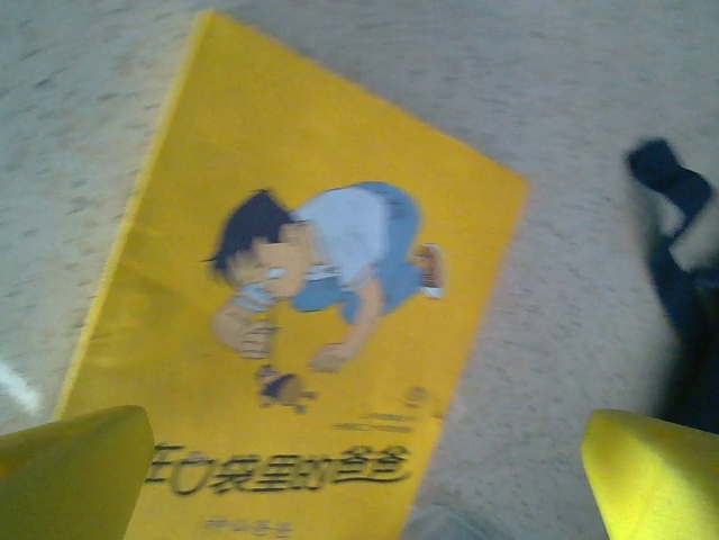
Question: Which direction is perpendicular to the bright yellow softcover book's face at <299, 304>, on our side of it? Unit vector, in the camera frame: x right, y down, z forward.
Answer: [0.37, 0.12, -0.92]

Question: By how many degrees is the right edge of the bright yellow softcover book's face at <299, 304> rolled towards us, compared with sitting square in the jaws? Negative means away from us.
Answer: -23

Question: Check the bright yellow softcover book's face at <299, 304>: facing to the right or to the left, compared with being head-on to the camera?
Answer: To the right.

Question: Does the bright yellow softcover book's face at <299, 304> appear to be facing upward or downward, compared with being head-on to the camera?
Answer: Downward.

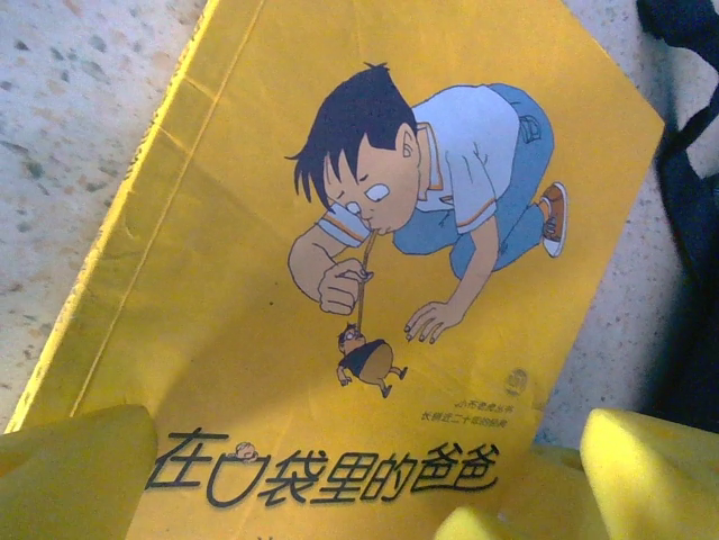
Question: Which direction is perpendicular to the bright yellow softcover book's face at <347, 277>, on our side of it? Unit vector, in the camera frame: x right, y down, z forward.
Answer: [0.47, 0.17, -0.87]

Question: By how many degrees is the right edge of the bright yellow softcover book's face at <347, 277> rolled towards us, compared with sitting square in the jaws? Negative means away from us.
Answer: -29

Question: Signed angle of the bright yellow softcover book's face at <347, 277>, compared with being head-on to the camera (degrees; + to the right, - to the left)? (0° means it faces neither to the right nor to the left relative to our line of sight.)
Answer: 27

